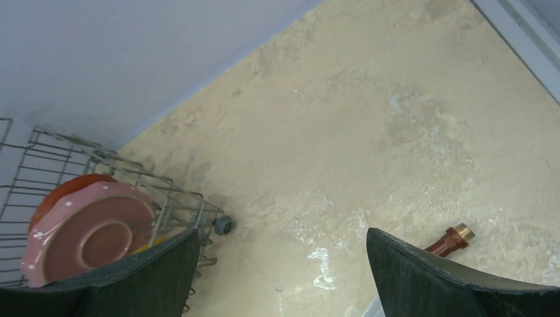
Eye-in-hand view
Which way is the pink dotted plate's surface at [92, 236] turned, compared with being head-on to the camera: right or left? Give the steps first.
Normal (right, down, forward): x=0.83, y=0.26, z=-0.50
Result: right
